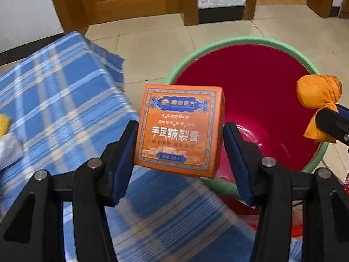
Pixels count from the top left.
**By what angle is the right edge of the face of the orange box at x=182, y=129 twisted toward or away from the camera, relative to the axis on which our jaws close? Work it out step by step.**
Normal (right, down, forward): (-0.28, -0.04, -0.96)
Line between the fingertips: (1.00, 0.01, -0.03)
Result: toward by 14 degrees

